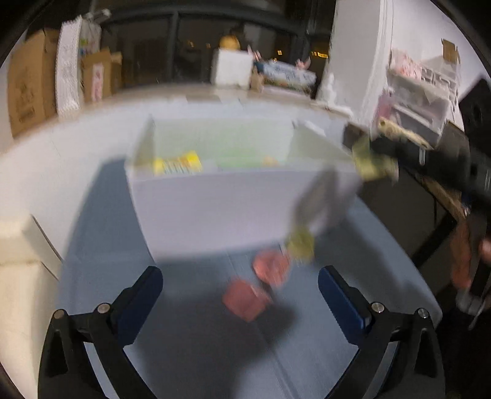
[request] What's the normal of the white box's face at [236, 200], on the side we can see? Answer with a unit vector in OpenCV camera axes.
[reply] [0.31, 0.63, -0.71]
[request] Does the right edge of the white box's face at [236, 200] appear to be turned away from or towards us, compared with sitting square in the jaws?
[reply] Away from us.
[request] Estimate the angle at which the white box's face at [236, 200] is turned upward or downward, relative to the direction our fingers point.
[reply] Downward by 30 degrees.
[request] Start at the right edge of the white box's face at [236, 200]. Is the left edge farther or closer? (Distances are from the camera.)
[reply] Closer.
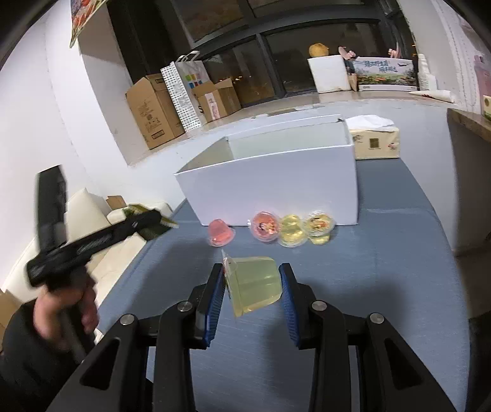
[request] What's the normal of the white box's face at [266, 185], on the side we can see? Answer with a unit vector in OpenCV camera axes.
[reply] [-0.36, 0.61, -0.71]
